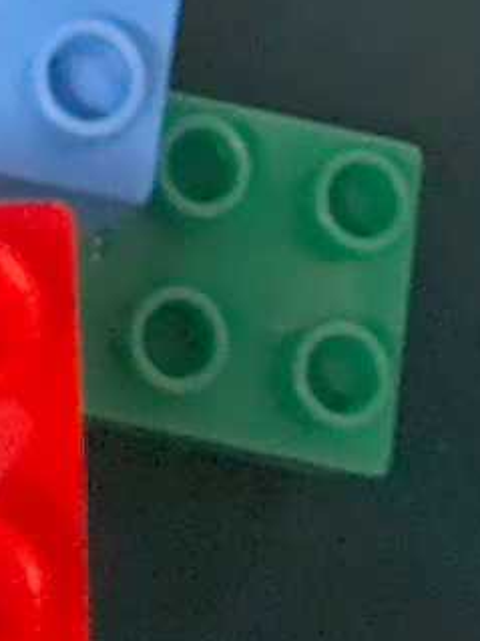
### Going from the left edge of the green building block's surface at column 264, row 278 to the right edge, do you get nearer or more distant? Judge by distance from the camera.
More distant

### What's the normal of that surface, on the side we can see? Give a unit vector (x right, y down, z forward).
(0.34, -0.02, -0.94)

